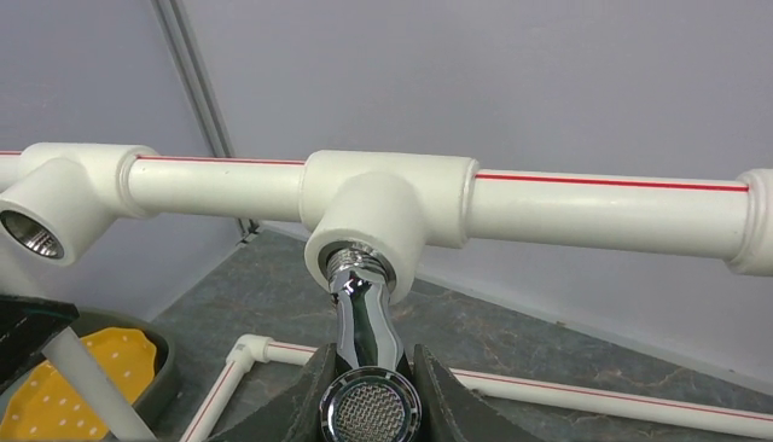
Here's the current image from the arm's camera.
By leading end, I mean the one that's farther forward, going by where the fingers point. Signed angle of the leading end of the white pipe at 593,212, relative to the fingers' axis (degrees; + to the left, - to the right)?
74
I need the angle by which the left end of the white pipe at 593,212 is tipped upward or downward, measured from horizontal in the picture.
3° up
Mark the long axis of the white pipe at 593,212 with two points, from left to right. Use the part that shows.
468,205 and 746,221
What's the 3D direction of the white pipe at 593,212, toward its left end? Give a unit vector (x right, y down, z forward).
[-0.95, -0.06, 0.31]
